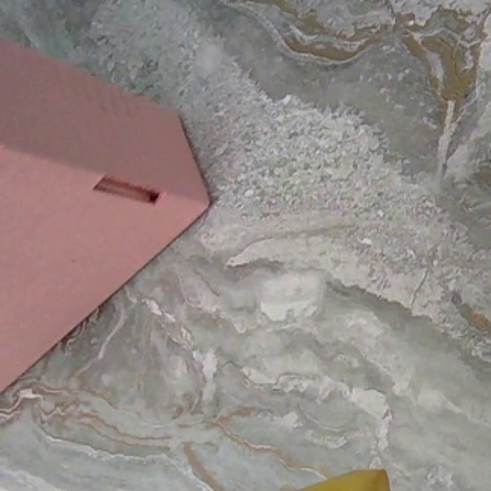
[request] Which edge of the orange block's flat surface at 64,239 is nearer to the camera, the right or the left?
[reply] The left edge.
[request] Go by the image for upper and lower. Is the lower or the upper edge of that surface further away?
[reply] The lower edge.
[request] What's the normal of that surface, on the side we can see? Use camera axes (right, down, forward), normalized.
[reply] (0.42, 0.79, -0.44)
